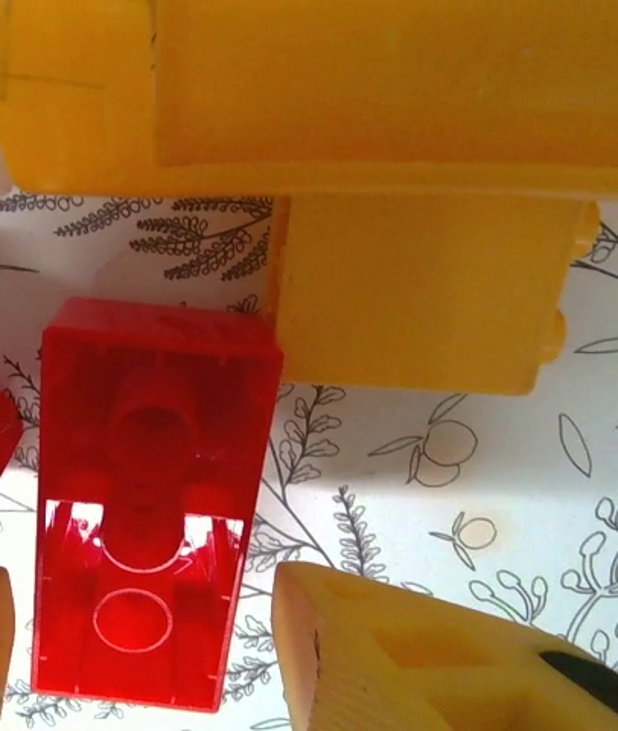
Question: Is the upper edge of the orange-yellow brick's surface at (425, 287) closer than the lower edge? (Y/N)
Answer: Y

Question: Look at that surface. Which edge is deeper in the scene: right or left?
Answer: Right.

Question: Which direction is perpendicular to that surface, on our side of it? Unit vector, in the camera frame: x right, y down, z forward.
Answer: (0.16, 0.37, -0.91)

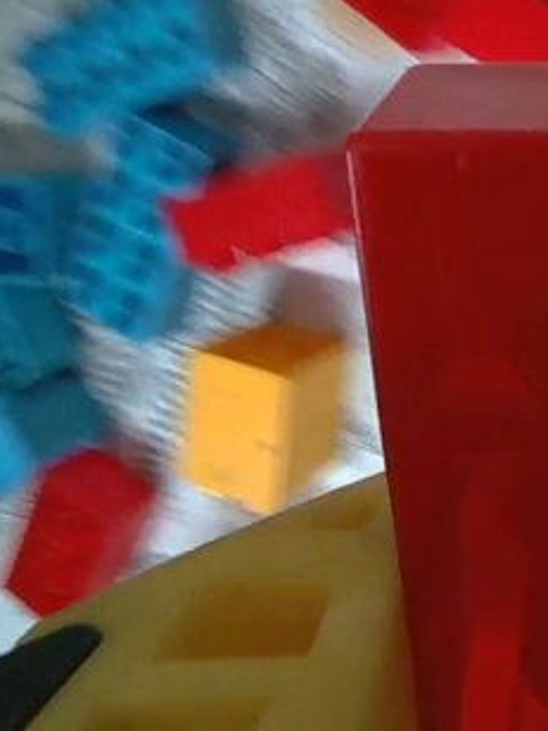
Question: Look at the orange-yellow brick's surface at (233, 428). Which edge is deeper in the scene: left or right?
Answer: Left.

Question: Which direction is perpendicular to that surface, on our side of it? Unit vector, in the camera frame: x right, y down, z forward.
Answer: (-0.59, 0.27, -0.76)

